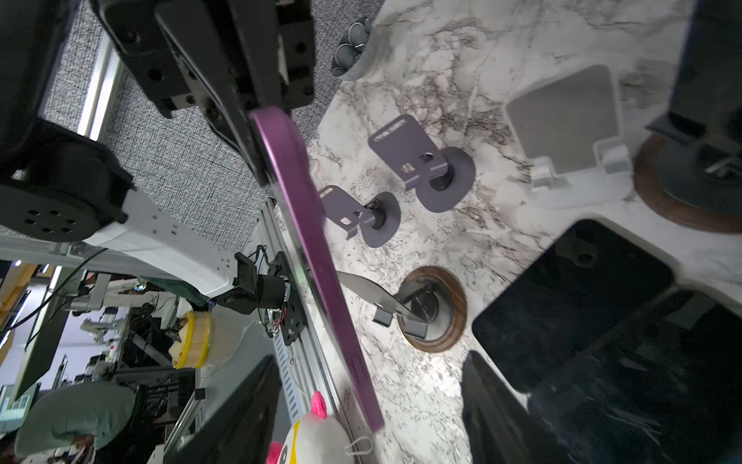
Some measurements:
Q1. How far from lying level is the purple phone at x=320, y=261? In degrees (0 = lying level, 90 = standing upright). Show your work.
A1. Ends: upper x=271, y=105; lower x=375, y=431
Axis, lower to upper (right, down, forward): [-0.21, -0.88, -0.43]
Up: [-0.69, -0.26, -0.68]
Result: 41 degrees.

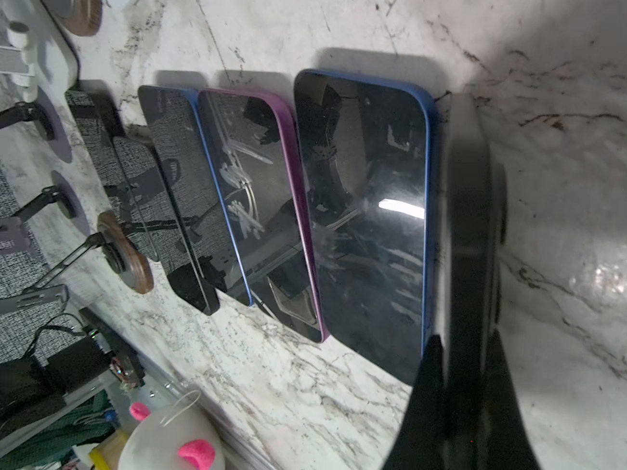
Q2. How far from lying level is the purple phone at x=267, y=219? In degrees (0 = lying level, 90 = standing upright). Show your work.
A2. Ends: upper x=236, y=86; lower x=299, y=351
Axis, lower to upper (right, down, forward): [-0.19, -0.85, -0.50]
Up: [-0.73, 0.44, -0.52]
Result: 1 degree.

